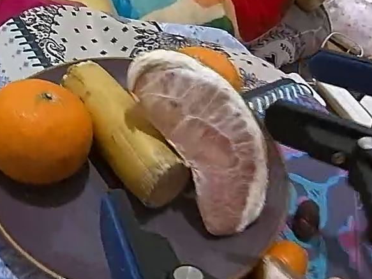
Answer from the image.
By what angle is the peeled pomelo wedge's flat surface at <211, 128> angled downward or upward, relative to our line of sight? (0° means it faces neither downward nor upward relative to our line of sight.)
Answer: 2° up.
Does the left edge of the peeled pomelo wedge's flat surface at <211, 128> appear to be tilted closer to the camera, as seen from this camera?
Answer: Yes.
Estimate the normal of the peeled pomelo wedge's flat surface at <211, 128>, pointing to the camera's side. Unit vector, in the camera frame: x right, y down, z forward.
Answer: [0.17, -0.01, -0.99]
